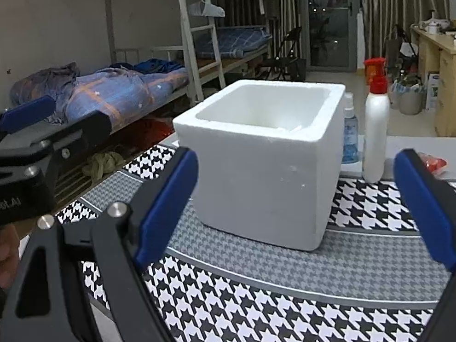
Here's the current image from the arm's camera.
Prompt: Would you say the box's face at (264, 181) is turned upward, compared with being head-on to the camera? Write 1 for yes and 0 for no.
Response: 0

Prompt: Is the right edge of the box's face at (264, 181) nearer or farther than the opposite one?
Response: nearer

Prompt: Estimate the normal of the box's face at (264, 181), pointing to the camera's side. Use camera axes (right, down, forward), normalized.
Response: (-0.48, 0.53, -0.70)

